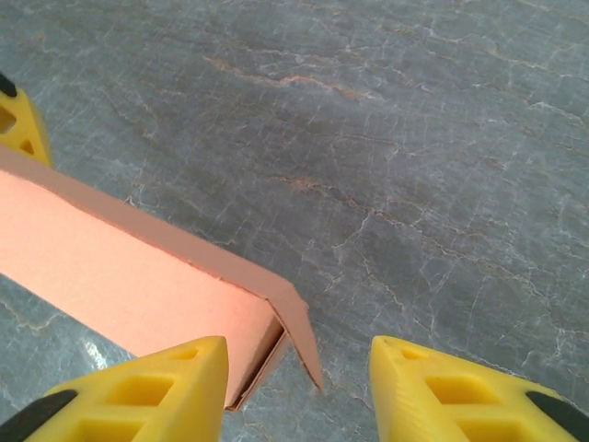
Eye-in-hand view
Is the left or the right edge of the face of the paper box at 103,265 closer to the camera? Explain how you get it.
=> Normal (right, down, forward): x=-0.16, y=-0.16, z=-0.97
Result: Right.
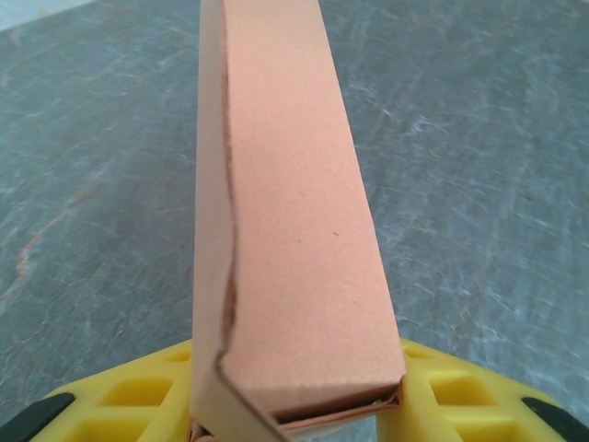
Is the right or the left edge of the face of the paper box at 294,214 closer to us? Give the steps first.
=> Normal (right, down, forward): x=0.23, y=-0.51, z=-0.83
Result: Left.
